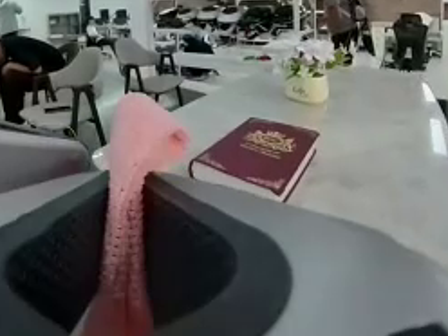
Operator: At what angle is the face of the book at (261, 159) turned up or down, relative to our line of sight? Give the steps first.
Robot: Normal (right, down, forward): x=0.04, y=-0.82, z=-0.57
Result: up by 58 deg
